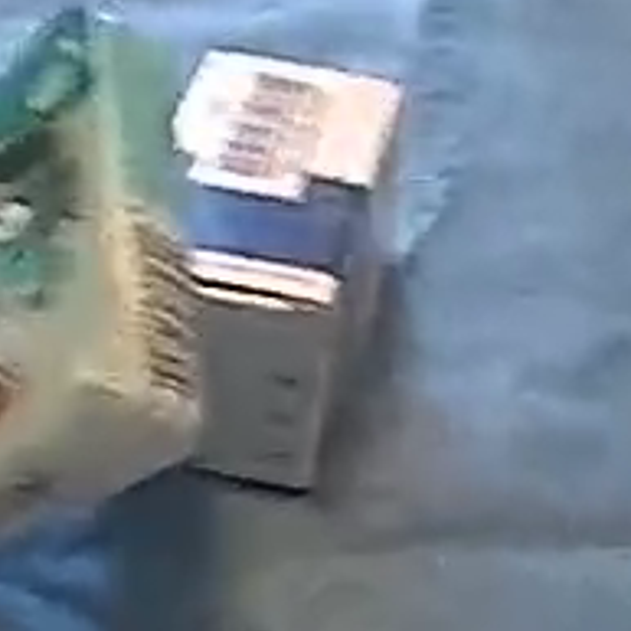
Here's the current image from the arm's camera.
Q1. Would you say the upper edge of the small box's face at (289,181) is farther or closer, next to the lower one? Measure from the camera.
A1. Farther

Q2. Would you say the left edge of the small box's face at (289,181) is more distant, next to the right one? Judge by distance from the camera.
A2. Nope

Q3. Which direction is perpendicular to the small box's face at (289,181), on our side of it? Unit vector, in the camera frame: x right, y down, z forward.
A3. (0.12, -0.83, -0.55)

